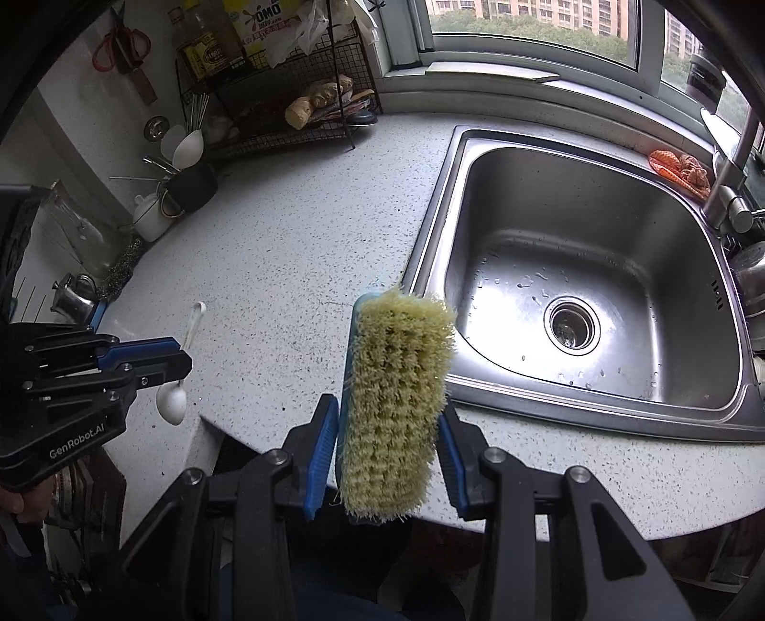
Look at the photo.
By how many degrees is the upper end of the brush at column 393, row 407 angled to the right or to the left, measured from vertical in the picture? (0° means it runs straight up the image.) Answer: to the right by 8°
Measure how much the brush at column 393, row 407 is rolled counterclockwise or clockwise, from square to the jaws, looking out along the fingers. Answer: clockwise by 8°
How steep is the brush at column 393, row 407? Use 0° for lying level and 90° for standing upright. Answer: 22°
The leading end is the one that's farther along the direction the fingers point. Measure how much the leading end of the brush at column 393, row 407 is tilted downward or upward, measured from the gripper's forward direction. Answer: upward by 73°
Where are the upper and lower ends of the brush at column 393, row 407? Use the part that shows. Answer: column 409, row 289 and column 375, row 523
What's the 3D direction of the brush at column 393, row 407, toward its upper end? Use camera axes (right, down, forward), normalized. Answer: x=0.14, y=-0.99, z=0.09
